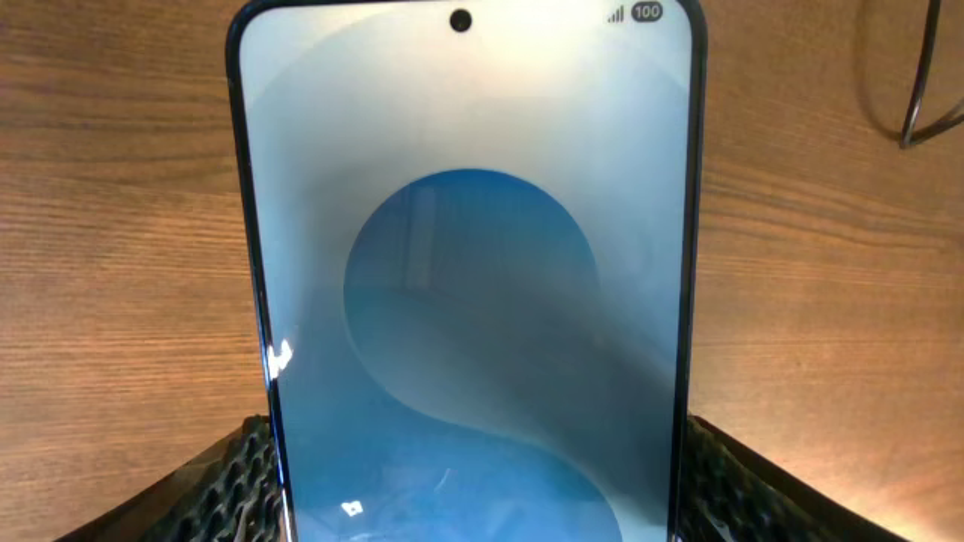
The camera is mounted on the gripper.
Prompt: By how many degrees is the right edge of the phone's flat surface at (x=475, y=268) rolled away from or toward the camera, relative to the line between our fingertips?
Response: 1° toward the camera

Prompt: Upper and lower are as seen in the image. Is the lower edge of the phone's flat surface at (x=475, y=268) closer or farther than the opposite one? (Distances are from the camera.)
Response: farther

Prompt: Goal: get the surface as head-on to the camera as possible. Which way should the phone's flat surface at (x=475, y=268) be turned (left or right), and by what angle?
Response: turn it 2° right

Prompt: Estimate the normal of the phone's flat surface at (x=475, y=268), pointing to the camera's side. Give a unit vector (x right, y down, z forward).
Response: (-0.02, 0.20, -0.98)

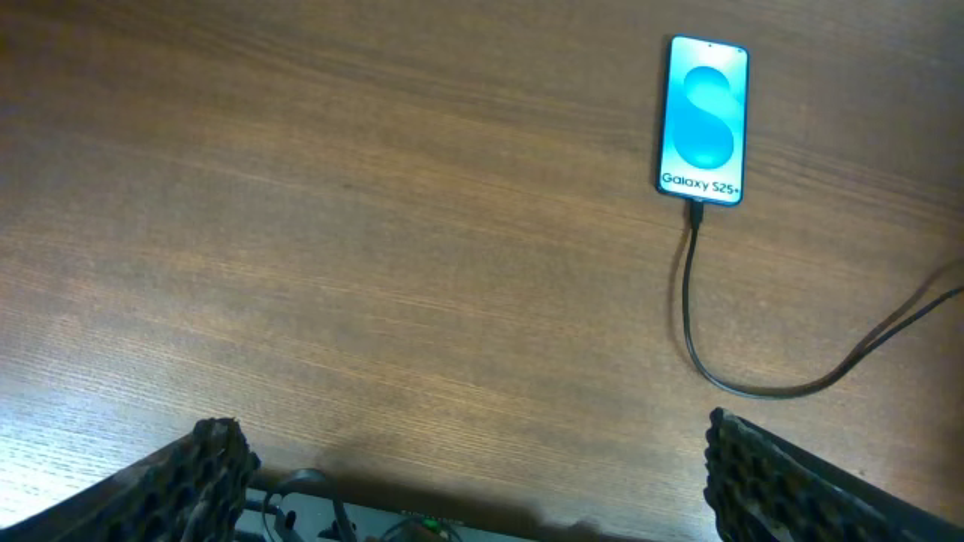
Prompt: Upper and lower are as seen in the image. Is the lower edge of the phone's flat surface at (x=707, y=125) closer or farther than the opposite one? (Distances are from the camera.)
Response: closer

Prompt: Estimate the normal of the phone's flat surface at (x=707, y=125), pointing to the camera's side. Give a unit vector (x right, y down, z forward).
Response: (0.06, -0.22, -0.97)

